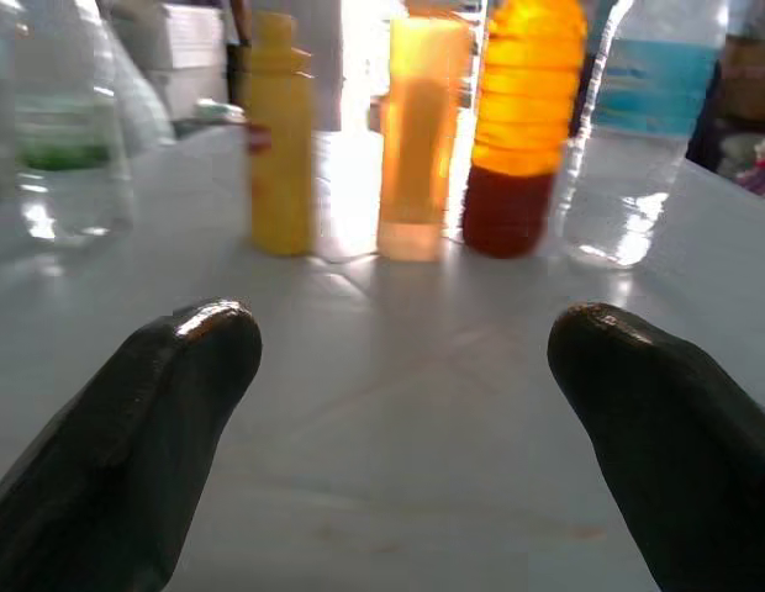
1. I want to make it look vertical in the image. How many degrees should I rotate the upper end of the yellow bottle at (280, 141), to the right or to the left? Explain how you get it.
Ends: upper (276, 14); lower (283, 255)
Result: turn it 2° to the right
